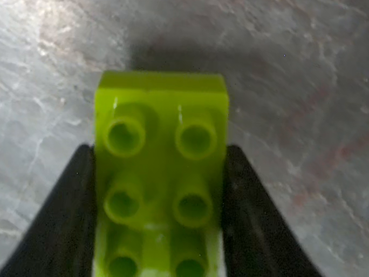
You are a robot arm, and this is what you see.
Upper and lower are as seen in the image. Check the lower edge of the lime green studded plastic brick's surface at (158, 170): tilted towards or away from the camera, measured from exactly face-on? away
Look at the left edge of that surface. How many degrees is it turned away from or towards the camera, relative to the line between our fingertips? 0 deg
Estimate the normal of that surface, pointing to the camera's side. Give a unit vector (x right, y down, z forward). (0.04, 0.48, -0.88)
